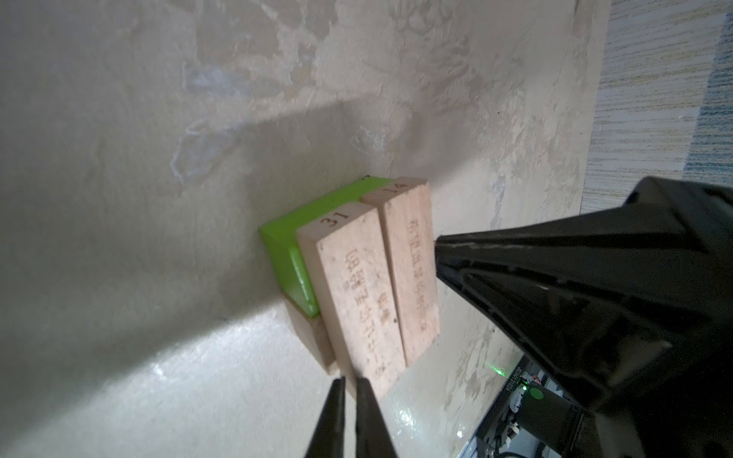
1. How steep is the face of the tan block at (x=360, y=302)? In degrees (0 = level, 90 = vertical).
3 degrees
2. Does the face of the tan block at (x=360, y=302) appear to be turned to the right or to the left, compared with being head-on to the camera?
to the right
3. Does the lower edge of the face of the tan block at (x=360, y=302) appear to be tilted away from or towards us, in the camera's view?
away from us
